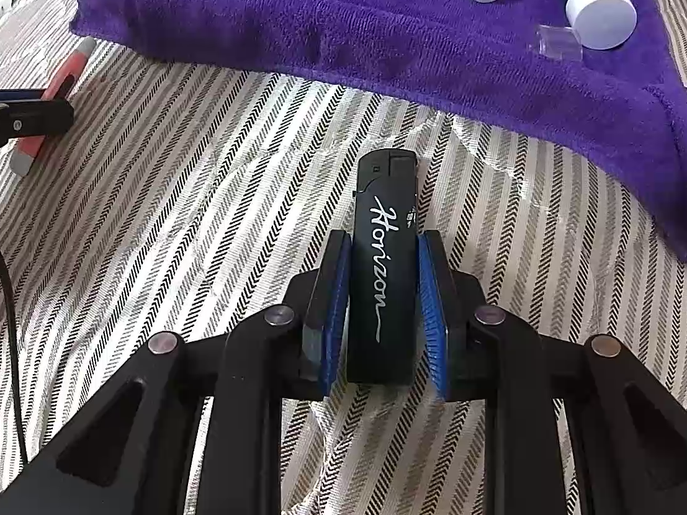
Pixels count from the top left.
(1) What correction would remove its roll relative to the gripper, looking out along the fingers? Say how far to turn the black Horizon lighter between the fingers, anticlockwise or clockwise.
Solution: Turn it 2 deg anticlockwise.
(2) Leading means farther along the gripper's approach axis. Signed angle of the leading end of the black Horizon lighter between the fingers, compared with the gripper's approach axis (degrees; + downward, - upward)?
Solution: -48
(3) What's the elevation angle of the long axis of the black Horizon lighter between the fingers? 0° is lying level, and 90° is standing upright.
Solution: 5 deg.
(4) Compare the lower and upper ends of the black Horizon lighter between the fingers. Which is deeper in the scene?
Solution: Upper.
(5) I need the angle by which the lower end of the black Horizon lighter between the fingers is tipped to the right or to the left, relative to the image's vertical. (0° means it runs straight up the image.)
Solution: 2 deg left.
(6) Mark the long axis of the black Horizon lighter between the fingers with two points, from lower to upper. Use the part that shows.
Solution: (380,385) and (388,149)
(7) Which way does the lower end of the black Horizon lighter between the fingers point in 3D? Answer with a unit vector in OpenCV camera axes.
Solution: (-0.07, 0.98, -0.17)
